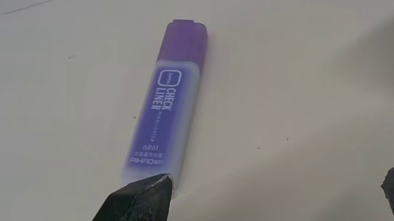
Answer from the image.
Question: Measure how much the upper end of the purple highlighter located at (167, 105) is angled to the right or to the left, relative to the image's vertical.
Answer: 15° to the right

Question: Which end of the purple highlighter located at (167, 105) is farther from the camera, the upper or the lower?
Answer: the upper end

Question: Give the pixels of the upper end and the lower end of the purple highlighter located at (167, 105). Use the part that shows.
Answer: (191, 20) and (145, 188)

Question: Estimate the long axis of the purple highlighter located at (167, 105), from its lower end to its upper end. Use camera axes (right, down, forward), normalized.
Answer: [0.18, -0.79, 0.59]

